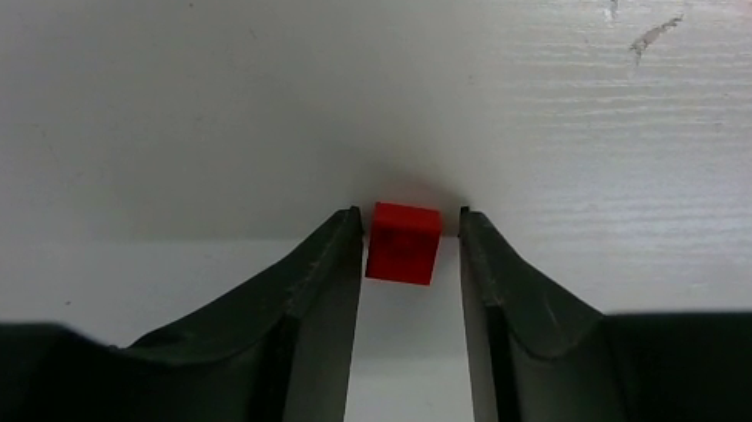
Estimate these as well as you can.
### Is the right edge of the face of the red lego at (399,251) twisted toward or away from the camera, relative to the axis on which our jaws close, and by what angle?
toward by 1°

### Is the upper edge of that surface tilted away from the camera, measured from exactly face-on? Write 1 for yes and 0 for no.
0

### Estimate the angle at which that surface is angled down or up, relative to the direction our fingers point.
up by 26°

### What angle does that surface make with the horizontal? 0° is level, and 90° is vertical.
3°

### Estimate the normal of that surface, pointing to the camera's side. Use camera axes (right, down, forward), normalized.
[-0.09, 0.49, -0.87]

